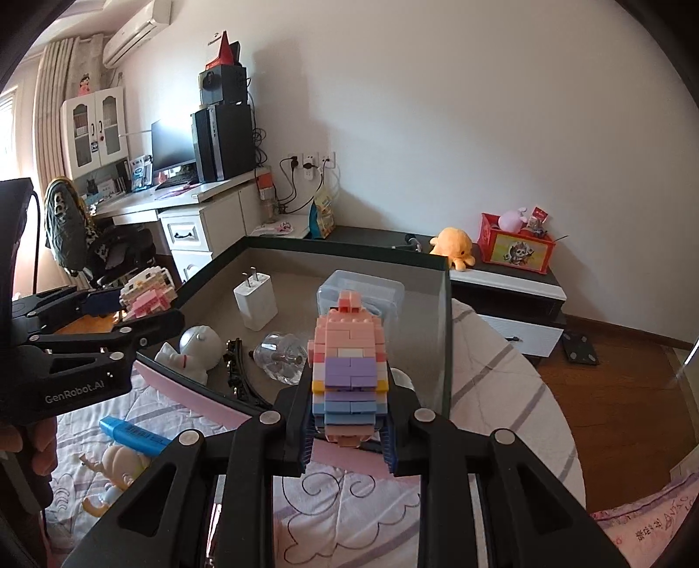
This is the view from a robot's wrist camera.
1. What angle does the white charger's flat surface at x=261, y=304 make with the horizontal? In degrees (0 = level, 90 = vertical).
88 degrees
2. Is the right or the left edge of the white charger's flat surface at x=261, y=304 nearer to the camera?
The left edge
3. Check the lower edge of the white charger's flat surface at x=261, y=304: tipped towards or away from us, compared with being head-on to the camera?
Away from us
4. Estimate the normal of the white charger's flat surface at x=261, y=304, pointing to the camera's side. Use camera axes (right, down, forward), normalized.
[0.86, 0.24, -0.46]
